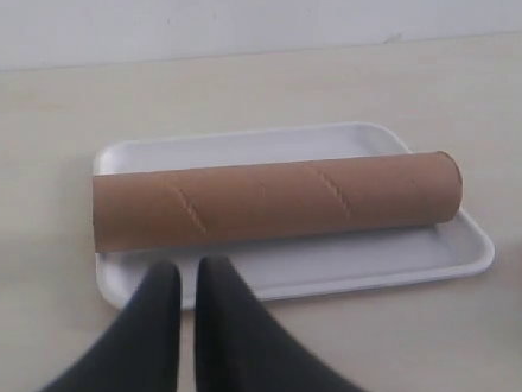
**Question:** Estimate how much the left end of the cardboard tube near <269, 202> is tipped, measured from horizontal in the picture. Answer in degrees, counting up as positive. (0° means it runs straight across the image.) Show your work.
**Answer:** Ends: left <93, 214>; right <462, 190>
Result: -4

